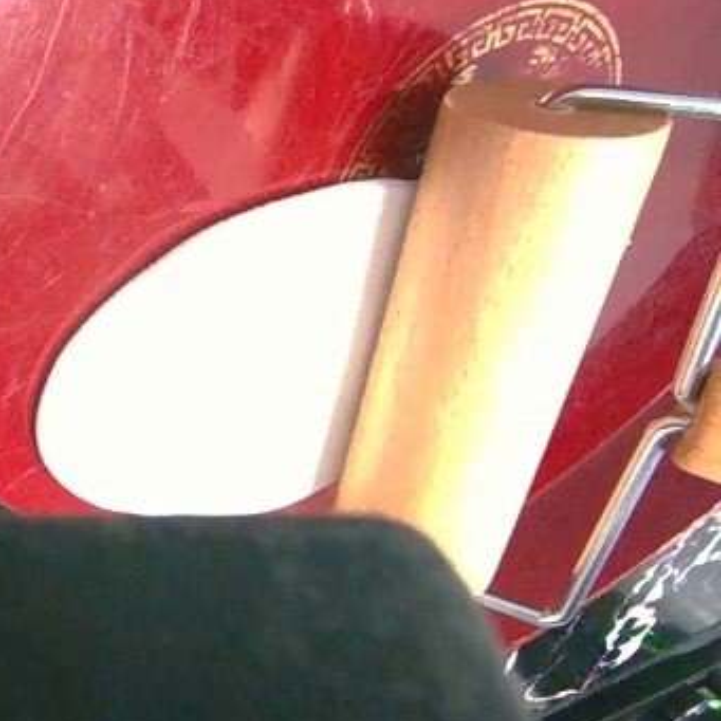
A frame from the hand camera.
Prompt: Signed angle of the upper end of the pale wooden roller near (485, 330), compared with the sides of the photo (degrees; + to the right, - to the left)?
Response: 18

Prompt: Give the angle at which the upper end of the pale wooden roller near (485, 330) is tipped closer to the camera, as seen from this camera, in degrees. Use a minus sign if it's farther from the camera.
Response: 31

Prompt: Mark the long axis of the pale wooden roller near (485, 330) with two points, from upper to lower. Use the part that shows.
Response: (563, 85) and (410, 564)

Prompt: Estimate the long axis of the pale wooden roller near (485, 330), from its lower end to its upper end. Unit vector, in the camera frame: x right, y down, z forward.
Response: x=0.20, y=-0.82, z=-0.54

